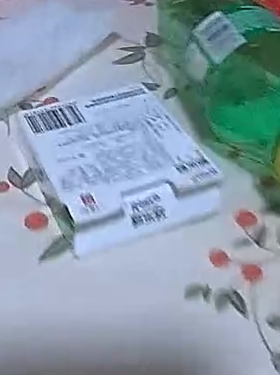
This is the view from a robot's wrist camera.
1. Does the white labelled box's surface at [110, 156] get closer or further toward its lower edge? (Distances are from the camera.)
closer
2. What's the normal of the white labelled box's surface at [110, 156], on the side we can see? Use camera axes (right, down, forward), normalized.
[0.04, -0.72, -0.69]
